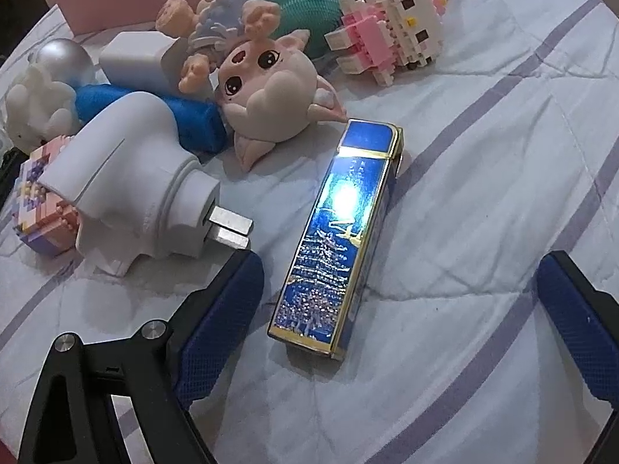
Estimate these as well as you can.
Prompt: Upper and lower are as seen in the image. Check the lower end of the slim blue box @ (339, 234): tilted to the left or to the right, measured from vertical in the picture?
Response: Left

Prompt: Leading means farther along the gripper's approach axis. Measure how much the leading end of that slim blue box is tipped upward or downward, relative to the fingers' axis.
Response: Up by 40°

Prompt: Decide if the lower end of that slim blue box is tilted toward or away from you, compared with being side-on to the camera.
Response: Toward

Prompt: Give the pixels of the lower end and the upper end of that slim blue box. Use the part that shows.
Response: (305, 349) and (375, 119)

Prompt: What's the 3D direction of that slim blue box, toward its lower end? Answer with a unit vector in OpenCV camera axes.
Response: x=-0.31, y=0.90, z=-0.32

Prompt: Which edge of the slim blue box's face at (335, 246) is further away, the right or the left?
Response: Left

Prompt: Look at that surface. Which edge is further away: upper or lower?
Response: Upper

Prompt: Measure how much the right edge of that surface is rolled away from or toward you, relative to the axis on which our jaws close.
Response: Away by 1°

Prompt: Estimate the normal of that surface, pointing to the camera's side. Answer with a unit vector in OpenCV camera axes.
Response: x=-0.19, y=-0.39, z=-0.90

